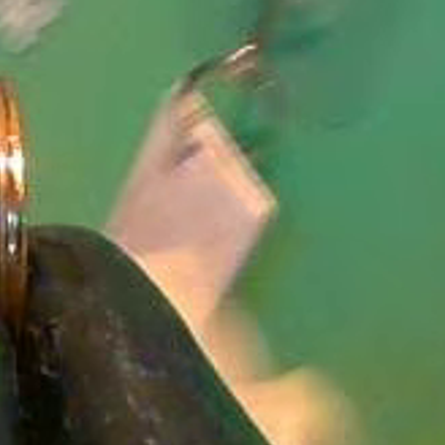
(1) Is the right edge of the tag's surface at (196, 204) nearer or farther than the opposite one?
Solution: nearer
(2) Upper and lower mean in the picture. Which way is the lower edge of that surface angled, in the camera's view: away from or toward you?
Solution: away from me
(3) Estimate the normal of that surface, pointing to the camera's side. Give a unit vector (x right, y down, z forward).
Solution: [-0.57, 0.22, -0.79]
